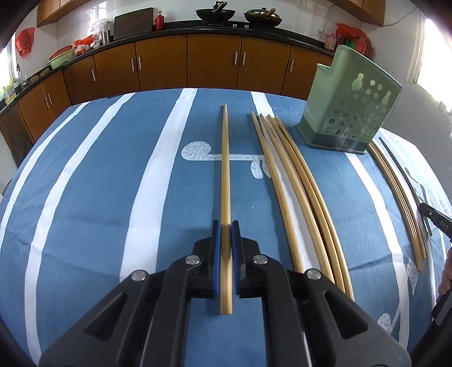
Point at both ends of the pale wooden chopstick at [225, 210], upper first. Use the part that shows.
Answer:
[225, 104] and [226, 314]
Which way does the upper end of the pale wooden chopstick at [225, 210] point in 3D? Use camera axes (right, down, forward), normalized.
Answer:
[-0.01, -0.77, 0.64]
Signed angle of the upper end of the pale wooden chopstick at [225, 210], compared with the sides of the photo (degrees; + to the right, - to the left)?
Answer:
0
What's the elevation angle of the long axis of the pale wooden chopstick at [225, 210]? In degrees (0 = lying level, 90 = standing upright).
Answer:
1°
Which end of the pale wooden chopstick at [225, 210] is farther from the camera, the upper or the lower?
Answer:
the upper end
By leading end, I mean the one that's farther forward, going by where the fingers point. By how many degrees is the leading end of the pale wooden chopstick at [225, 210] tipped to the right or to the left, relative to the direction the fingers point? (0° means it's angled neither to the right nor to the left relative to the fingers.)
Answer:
0°
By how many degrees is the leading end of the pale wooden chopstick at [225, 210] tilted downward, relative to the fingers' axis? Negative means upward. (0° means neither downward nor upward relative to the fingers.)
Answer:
-35
